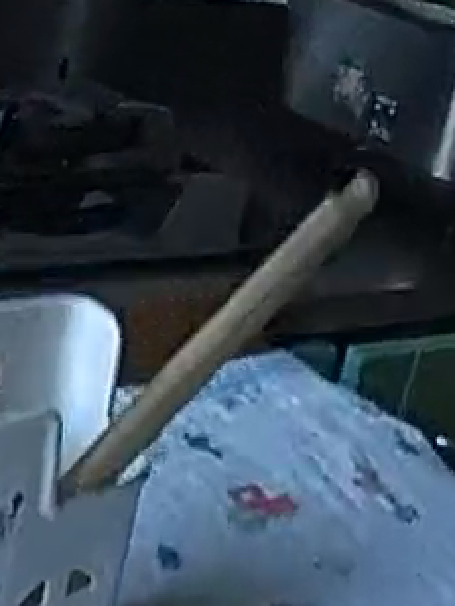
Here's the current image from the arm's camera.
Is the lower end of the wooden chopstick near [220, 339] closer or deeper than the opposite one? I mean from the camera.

deeper

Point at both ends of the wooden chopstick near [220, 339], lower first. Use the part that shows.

[65, 500] and [373, 177]

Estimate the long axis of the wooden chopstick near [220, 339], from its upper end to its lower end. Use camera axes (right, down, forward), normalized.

x=-0.59, y=0.63, z=0.50

